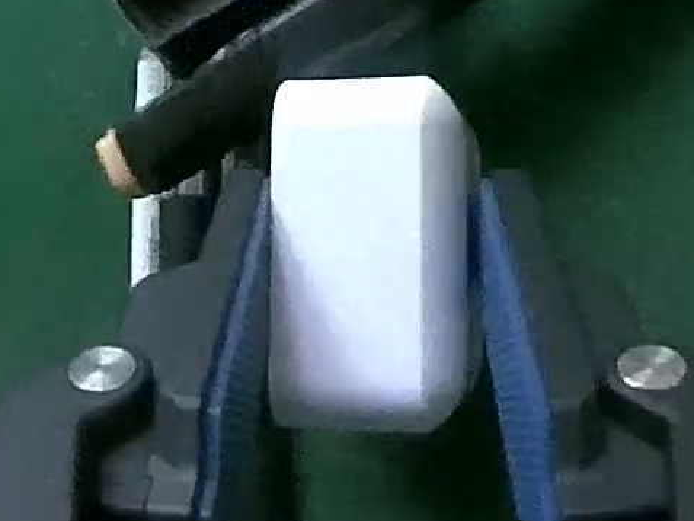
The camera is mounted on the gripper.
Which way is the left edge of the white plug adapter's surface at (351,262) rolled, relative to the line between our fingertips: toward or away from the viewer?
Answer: away from the viewer
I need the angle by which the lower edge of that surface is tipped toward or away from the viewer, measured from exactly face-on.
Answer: 2° toward the viewer
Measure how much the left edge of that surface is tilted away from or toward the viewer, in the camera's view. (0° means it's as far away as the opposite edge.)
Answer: 11° away from the viewer
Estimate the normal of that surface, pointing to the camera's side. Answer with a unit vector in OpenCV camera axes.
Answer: [-0.19, -0.04, -0.98]
